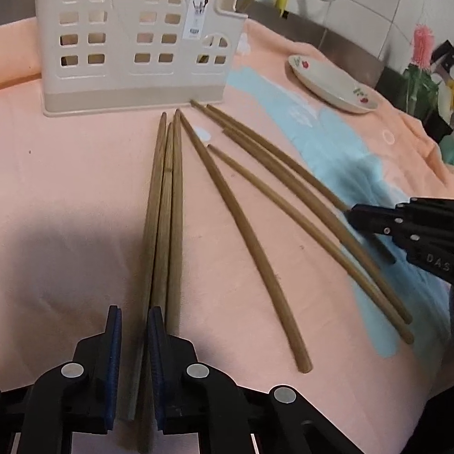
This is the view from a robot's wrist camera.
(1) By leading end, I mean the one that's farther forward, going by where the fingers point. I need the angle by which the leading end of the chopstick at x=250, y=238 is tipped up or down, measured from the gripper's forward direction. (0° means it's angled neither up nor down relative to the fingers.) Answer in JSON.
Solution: {"direction": "up", "degrees": 43}
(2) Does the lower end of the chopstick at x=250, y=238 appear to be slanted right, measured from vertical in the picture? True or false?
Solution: True
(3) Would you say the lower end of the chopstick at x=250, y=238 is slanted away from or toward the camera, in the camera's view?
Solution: Toward
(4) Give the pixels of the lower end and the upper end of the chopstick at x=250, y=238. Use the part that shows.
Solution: x=306, y=373 and x=176, y=111
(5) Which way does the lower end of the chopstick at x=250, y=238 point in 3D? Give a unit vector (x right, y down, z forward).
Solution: x=0.39, y=0.80, z=-0.46
